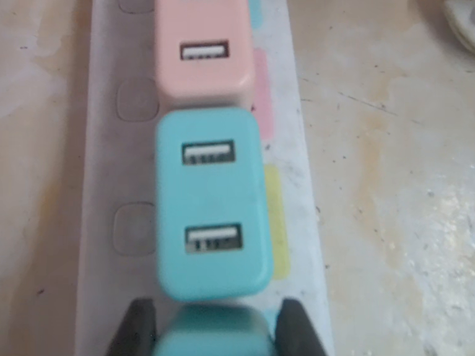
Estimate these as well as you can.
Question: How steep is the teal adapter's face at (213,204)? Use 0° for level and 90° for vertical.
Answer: 2°

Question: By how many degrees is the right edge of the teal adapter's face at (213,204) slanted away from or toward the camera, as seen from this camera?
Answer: 0°

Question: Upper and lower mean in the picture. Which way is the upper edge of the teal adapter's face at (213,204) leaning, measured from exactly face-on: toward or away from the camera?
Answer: away from the camera

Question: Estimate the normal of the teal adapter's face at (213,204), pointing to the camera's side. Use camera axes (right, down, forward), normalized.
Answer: [0.06, -0.21, -0.98]

